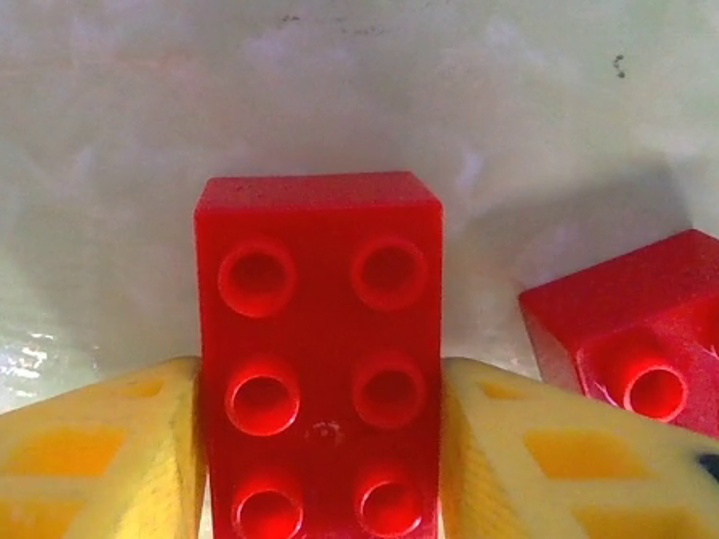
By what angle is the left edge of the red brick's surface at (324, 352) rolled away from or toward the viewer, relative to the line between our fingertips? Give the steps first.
Normal (right, down, forward): x=0.11, y=0.33, z=-0.94
Line between the fingertips: x=1.00, y=0.01, z=0.06
Result: toward by 4 degrees

